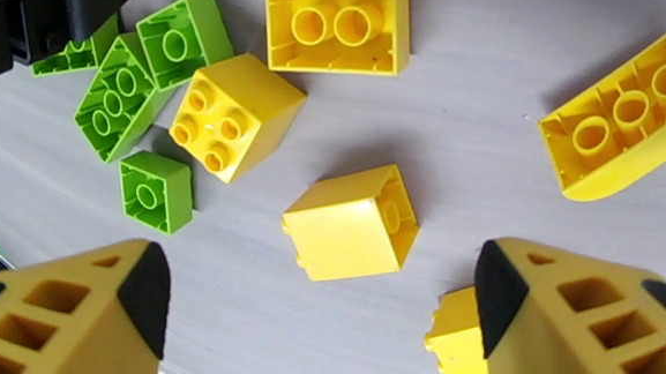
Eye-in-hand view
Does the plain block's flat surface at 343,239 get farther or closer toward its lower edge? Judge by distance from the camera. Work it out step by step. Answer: Normal (right, down, forward): [-0.35, 0.41, -0.84]
Result: Farther
